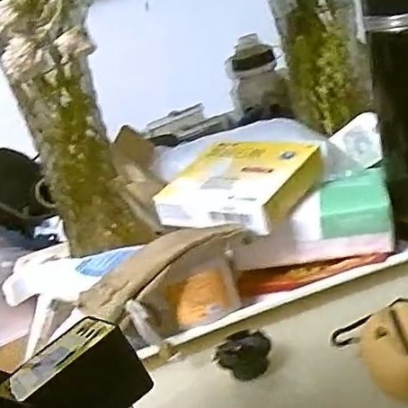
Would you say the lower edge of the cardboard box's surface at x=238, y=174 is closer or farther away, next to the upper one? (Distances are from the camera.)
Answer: Closer
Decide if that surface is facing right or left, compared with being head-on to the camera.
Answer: Left
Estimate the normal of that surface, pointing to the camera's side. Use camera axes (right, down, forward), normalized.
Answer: [-0.28, -0.83, -0.48]
